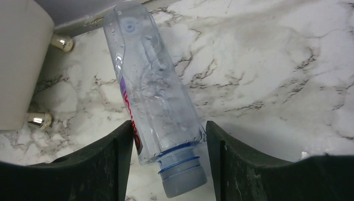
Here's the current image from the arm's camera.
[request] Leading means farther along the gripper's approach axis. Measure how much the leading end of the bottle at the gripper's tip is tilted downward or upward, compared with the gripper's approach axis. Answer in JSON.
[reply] {"direction": "up", "degrees": 18}
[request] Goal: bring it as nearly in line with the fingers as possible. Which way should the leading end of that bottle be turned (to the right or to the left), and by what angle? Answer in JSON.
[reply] {"turn": "right", "degrees": 21}
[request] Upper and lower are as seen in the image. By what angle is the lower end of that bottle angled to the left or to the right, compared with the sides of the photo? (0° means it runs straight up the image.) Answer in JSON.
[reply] {"direction": "right", "degrees": 20}
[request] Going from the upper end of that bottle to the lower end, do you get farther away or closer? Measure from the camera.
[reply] closer
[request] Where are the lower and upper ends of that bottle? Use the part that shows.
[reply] (187,191) and (120,2)
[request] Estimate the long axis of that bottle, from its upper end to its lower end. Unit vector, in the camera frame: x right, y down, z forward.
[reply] [0.35, 0.87, -0.35]
